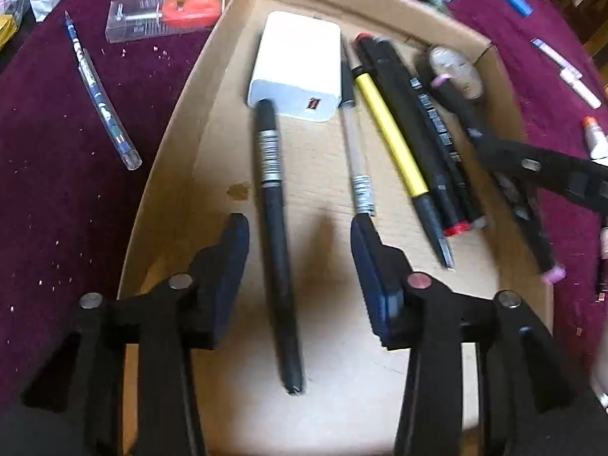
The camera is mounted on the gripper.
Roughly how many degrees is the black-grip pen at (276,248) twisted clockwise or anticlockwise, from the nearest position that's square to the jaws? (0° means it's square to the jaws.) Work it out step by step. Ends: upper (265,99); lower (293,394)
Axis, lower to upper (right, down, forward): x=-0.11, y=-0.99, z=0.13
Fingers: x=-0.02, y=-0.52, z=0.85
Result: anticlockwise by 8°
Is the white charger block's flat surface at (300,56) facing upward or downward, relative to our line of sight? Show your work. Normal (right, down, forward): x=0.30, y=-0.19, z=-0.93
Result: up
